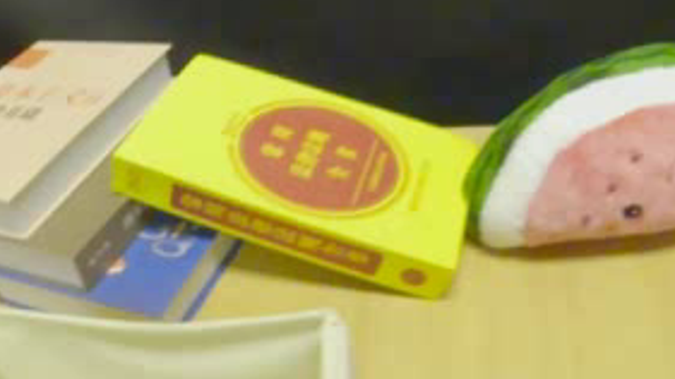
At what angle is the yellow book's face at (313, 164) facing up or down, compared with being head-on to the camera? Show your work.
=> Normal (right, down, forward): [0.20, -0.66, -0.73]
Result: 44 deg up.
